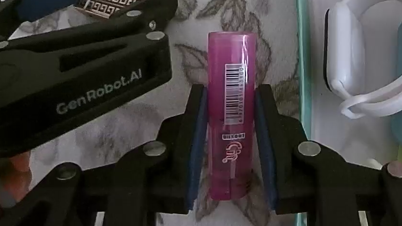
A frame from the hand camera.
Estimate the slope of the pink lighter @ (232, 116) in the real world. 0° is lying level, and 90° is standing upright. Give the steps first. Ends: upper (234, 32); lower (229, 200)
Axis, lower to upper (right, down, forward): x=0.03, y=-0.98, z=-0.18
Up: x=-0.40, y=-0.09, z=-0.91
Result: 14 degrees
